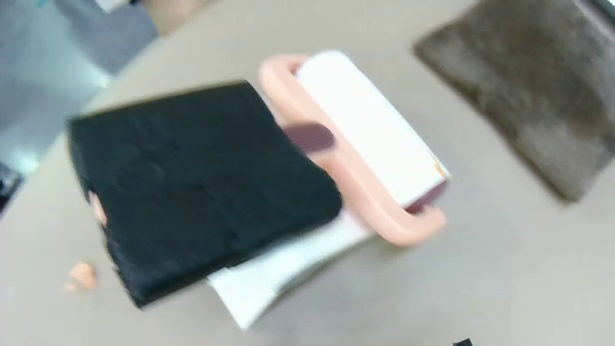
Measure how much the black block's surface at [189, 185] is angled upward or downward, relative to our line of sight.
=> Up by 37 degrees.
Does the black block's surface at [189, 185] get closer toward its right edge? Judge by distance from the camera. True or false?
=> False.
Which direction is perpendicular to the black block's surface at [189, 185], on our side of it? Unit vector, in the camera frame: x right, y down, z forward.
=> [0.38, -0.61, -0.69]
